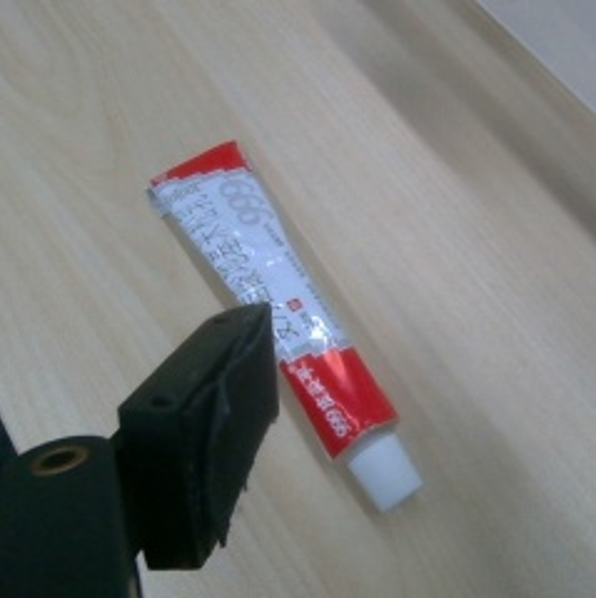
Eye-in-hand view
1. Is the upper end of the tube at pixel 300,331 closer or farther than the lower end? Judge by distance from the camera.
Farther.
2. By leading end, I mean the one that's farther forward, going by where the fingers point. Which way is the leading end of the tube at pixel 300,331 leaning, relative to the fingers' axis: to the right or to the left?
Left.
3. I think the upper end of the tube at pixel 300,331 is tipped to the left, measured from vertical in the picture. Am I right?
Yes.
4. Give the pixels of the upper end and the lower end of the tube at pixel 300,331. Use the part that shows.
191,159 and 406,497
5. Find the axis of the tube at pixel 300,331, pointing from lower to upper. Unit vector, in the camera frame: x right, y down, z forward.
(-0.48, -0.75, 0.46)
